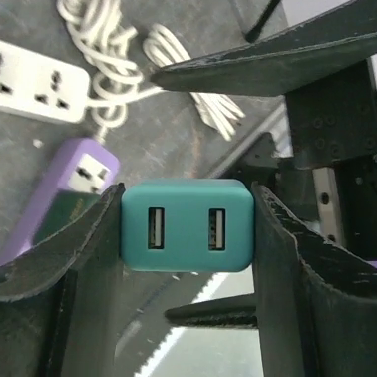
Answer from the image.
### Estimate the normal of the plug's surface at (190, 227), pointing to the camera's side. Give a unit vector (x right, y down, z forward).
(-0.05, 0.00, -1.00)

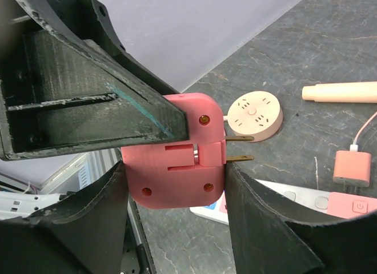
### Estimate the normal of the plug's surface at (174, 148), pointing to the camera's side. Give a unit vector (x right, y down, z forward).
(0.02, 0.27, -0.96)

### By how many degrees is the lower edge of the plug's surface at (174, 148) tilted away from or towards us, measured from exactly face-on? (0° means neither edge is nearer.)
Away from us by 19 deg

